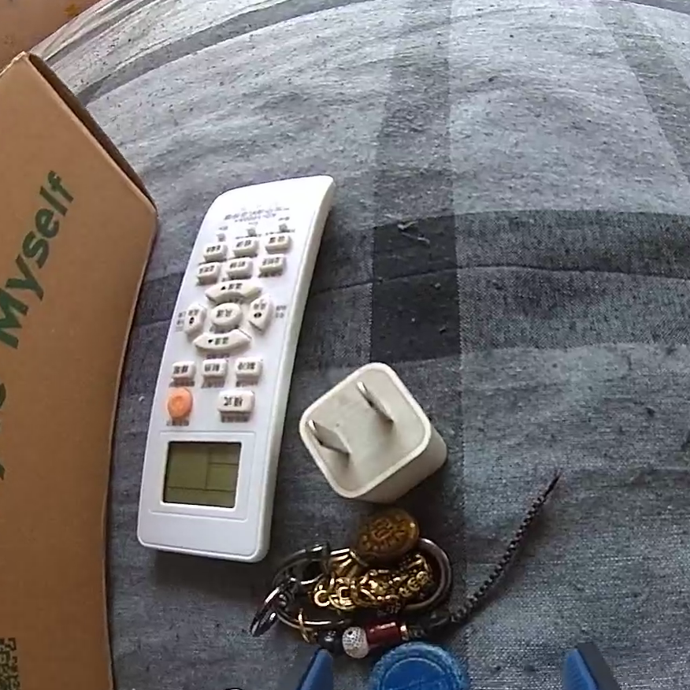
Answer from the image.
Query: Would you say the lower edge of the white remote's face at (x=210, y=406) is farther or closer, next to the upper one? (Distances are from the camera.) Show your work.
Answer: Normal (right, down, forward): x=-0.28, y=-0.39, z=-0.88
Result: closer
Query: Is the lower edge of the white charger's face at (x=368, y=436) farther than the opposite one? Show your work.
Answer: Normal (right, down, forward): x=-0.31, y=-0.36, z=-0.88
Result: no
